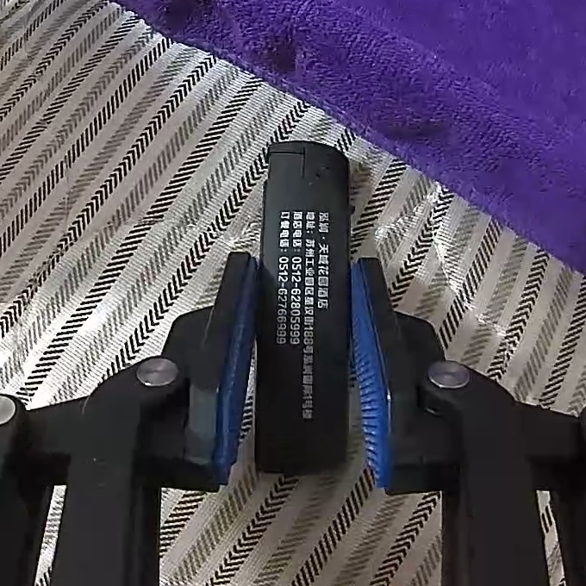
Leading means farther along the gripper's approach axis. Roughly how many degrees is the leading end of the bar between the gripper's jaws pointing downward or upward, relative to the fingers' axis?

49 deg upward

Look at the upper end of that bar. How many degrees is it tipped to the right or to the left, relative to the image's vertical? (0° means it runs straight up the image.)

0 deg

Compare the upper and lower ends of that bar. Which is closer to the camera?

the lower end

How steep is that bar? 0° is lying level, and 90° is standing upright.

2 deg

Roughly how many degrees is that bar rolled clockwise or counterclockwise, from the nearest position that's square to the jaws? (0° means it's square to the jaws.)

0 deg

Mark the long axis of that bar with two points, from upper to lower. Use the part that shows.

column 301, row 140 and column 299, row 476

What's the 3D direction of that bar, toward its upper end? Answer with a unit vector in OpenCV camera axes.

x=0.01, y=-0.99, z=0.16

